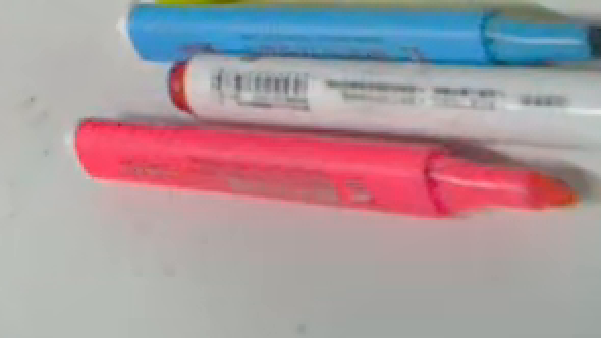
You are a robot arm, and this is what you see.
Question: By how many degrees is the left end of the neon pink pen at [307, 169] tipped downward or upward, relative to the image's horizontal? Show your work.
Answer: Ends: left [76, 148]; right [577, 194]
Result: upward by 5°

